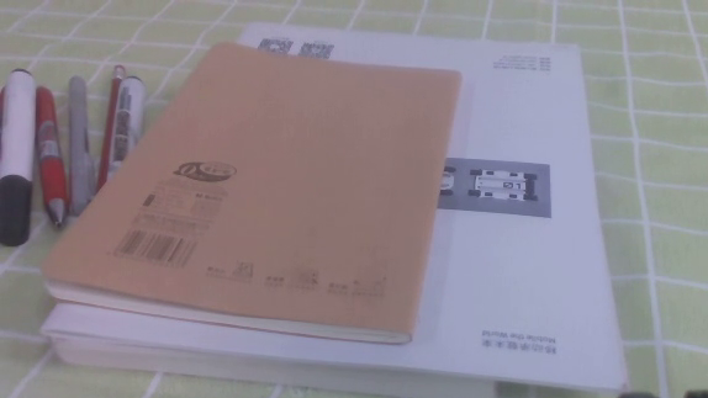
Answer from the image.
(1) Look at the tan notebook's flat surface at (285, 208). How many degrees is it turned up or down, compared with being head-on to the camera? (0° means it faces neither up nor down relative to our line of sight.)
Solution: 53 degrees up
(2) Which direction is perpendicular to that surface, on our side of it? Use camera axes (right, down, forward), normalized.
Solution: [0.03, -0.81, -0.59]
